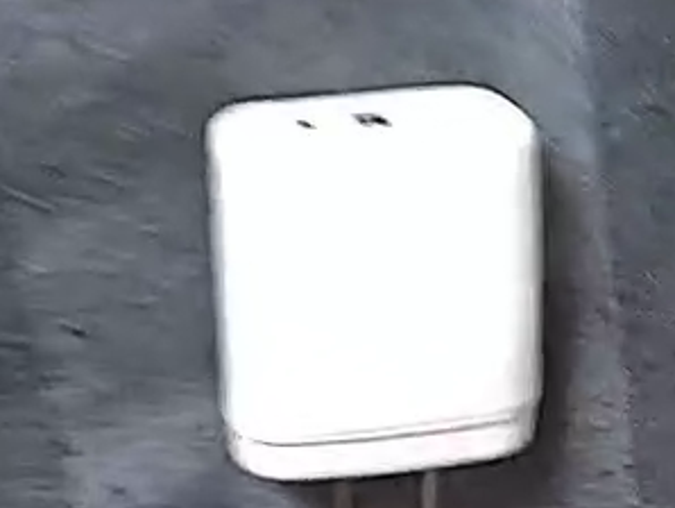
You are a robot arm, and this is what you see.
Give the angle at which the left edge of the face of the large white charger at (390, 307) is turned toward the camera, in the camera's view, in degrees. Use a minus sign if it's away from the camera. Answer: 5
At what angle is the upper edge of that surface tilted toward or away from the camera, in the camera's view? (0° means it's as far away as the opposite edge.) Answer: Toward by 18 degrees.
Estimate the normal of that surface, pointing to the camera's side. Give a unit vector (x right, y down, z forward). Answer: [0.04, 0.27, -0.96]
